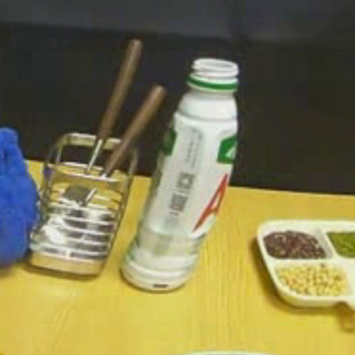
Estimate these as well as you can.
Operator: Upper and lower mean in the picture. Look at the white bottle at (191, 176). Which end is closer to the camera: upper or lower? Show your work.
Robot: Ends: upper (220, 60); lower (147, 289)
Axis, lower to upper (right, down, forward): (0.24, -0.92, -0.32)
Result: The upper end
